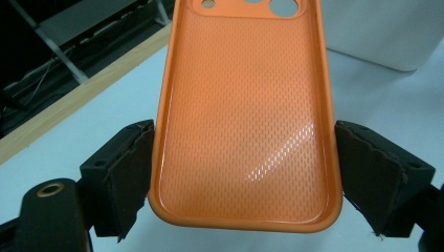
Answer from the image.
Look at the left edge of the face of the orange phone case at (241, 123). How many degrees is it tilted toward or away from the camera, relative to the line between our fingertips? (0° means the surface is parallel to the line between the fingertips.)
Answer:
Away from the camera by 2 degrees
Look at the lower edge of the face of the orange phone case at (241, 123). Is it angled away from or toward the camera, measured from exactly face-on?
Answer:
Toward the camera
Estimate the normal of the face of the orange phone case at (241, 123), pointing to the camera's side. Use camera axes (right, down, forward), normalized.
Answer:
[-0.03, -0.30, -0.95]
